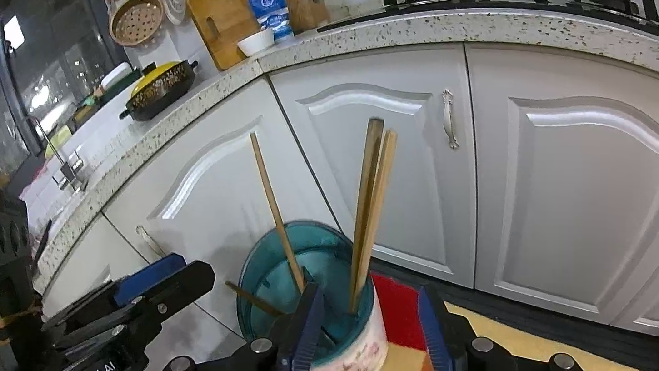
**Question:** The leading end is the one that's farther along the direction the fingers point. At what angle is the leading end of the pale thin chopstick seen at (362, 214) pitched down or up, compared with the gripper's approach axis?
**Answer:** down by 69°

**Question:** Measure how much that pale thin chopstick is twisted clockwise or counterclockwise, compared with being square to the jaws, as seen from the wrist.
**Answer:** clockwise by 8°

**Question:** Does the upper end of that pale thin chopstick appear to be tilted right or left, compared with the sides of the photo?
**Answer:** right

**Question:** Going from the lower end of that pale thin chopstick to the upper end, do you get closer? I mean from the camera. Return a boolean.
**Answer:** true

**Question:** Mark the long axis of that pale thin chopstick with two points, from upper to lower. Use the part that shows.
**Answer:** (376, 117) and (348, 311)

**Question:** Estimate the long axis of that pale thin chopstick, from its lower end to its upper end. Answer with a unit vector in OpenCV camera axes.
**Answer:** [0.06, -0.87, -0.48]

